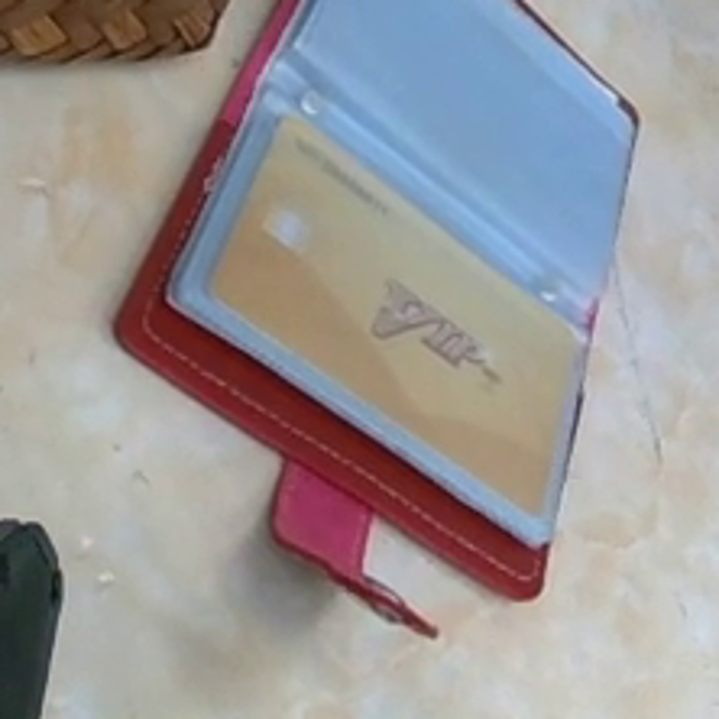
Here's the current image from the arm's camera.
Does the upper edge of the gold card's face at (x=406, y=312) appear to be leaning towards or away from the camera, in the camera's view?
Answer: away
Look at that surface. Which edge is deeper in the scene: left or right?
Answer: right
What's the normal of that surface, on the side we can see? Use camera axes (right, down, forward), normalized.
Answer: x=0.59, y=-0.40, z=-0.70
